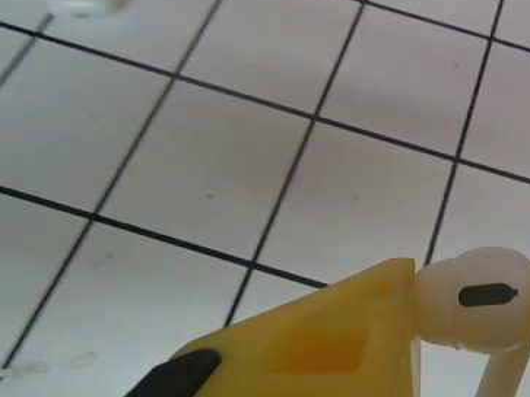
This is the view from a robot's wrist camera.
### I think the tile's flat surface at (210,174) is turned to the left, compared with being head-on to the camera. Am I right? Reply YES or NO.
YES

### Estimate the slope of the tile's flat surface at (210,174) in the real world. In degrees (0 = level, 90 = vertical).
0°

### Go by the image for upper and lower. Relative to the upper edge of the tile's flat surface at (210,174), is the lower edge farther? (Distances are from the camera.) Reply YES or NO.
NO

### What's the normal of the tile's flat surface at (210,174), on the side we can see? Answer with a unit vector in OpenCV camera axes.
x=-0.18, y=-0.28, z=-0.94

